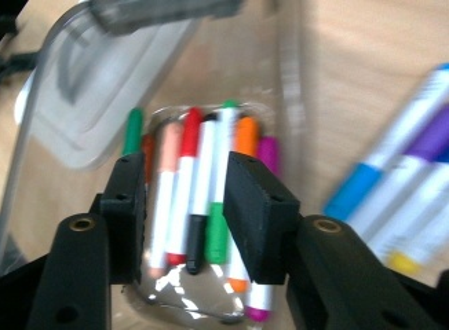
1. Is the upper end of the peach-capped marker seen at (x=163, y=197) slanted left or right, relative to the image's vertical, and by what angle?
7 degrees right
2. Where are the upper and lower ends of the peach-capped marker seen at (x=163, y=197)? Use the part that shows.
(x=173, y=121) and (x=153, y=277)
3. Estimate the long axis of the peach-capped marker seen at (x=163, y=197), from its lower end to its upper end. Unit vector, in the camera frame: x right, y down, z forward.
[0.08, -0.97, 0.24]
